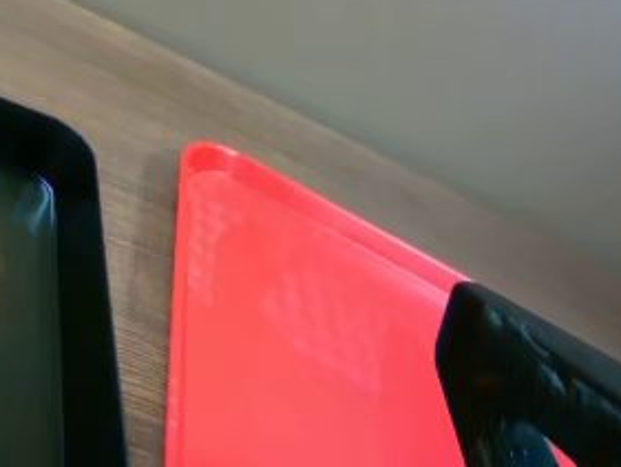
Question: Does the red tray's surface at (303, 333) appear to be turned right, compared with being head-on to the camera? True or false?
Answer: true

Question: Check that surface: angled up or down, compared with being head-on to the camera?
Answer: up

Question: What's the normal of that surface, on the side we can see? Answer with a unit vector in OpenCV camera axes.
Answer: (0.60, -0.66, -0.45)

